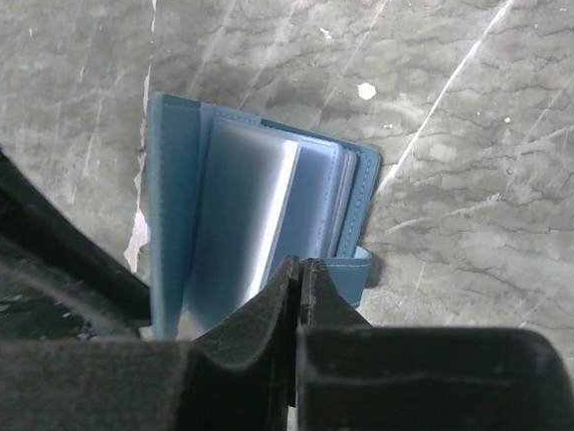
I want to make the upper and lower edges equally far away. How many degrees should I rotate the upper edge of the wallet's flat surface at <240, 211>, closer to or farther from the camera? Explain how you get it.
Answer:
Normal (right, down, forward): x=-0.50, y=0.09, z=-0.86
Result: Turn it 6 deg farther from the camera.
